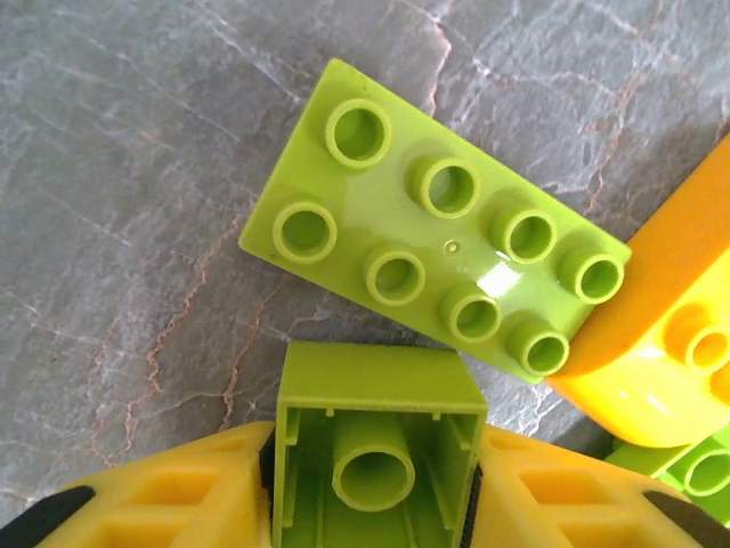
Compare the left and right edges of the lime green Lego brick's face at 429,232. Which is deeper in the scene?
right

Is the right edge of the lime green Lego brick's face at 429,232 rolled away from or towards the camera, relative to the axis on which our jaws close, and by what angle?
10 deg away

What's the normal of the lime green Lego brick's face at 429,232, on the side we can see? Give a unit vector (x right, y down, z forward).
(0.16, 0.33, -0.93)

